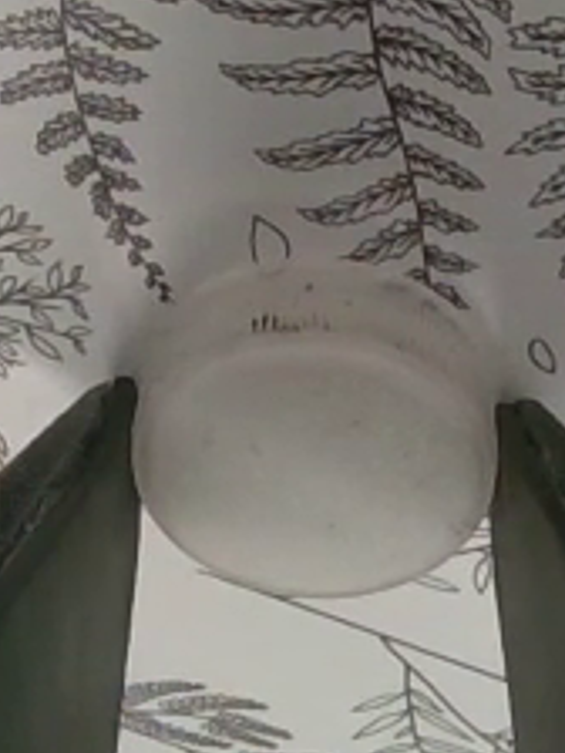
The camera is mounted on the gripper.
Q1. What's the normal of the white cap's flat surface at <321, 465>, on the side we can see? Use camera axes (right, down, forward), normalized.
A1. [-0.04, 0.60, -0.80]

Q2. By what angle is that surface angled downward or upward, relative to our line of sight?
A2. 41 degrees downward

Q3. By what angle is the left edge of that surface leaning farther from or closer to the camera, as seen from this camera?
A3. 1 degree farther from the camera

